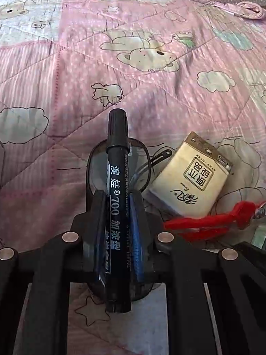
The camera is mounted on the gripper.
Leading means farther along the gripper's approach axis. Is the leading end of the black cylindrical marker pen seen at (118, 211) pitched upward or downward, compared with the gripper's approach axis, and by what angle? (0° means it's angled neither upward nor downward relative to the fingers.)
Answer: 44° upward
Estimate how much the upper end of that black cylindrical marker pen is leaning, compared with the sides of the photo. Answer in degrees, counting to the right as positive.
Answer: 0
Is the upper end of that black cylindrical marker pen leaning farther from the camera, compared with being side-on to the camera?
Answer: Yes
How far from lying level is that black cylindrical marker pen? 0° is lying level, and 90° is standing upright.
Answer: 1°
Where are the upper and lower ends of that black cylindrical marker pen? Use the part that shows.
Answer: (118, 108) and (117, 312)
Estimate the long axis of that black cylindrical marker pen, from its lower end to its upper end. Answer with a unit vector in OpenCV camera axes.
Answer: x=-0.03, y=-0.93, z=0.36
